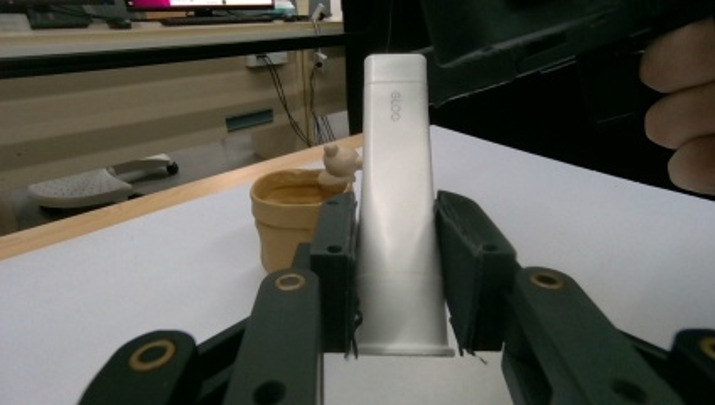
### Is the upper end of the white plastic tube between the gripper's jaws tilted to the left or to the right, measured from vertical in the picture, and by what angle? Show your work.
Ends: upper <395, 54>; lower <402, 354>
Result: to the left by 1°

